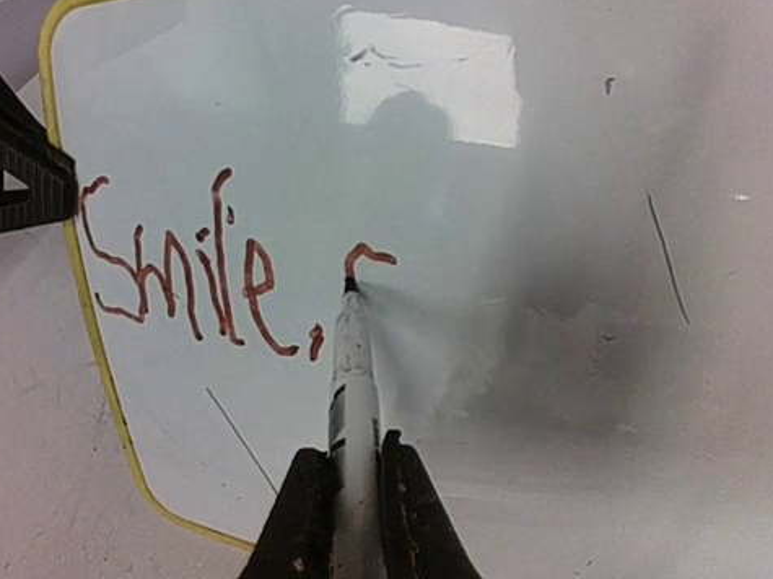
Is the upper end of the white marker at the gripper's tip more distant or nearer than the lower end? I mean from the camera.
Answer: More distant
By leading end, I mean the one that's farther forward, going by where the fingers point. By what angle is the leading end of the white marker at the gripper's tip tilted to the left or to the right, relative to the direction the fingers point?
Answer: 1 degree to the left
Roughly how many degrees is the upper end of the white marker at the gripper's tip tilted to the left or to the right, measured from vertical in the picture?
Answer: 2 degrees to the left
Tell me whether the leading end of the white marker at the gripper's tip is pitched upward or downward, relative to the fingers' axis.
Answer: Downward
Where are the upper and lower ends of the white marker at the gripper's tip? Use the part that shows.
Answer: (349, 278) and (359, 578)
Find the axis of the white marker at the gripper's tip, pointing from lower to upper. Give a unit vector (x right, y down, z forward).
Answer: x=-0.07, y=-0.42, z=0.90
